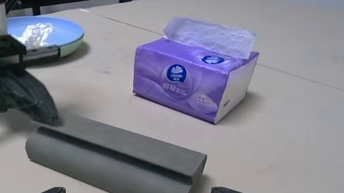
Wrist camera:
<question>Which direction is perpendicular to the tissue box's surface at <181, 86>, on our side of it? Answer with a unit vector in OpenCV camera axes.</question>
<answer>(-0.50, 0.23, -0.83)</answer>
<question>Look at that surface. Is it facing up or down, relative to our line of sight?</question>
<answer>down</answer>
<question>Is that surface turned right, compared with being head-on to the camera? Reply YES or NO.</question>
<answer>NO</answer>
